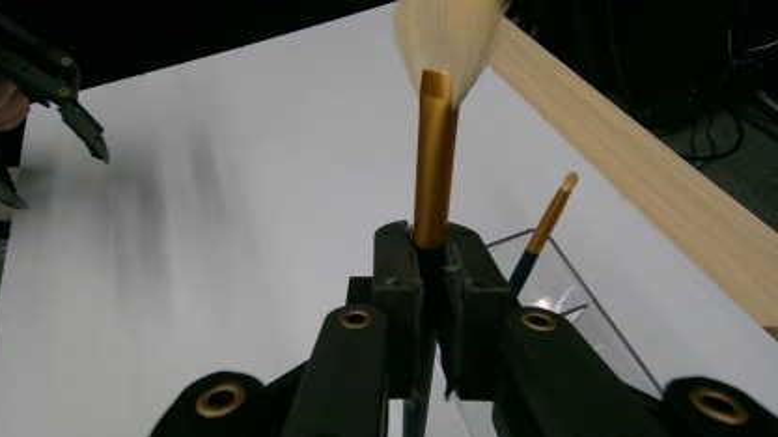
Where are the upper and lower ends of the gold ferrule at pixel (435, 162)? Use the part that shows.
(441, 71) and (429, 248)
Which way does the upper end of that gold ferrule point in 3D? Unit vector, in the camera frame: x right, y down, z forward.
[0.02, -0.91, -0.41]
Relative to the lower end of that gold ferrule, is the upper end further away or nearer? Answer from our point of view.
Nearer.
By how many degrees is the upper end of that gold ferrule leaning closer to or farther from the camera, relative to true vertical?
30° farther.
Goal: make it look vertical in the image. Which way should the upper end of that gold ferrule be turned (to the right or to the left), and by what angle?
Turn it 4° left.
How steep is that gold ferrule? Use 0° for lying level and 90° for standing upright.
60°.
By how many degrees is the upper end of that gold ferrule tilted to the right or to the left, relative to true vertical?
2° right.
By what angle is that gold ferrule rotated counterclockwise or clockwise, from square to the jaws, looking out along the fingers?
0°.
